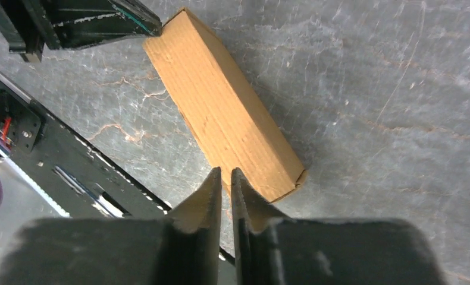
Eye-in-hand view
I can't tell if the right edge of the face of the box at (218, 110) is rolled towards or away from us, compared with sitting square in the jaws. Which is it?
towards
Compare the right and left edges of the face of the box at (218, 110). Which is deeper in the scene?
left
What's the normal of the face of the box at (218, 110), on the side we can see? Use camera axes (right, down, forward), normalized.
(-0.30, -0.01, -0.96)
